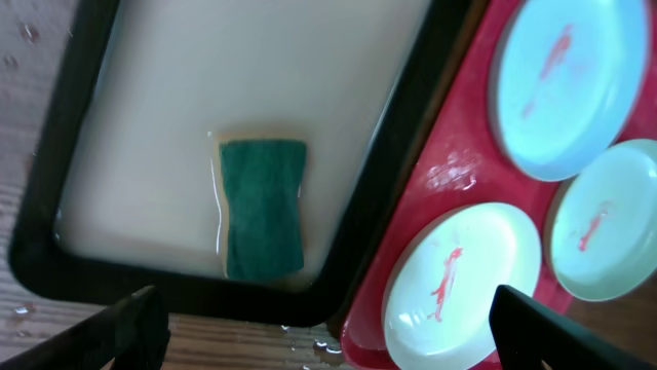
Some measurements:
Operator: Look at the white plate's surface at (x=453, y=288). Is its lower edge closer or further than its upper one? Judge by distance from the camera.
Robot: Further.
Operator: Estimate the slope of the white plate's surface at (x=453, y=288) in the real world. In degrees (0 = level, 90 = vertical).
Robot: 1 deg.
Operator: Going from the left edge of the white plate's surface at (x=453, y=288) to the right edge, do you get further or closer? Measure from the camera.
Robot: Further.
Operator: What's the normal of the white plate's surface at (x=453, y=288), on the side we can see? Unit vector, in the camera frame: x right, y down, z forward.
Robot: x=0.35, y=0.27, z=-0.90
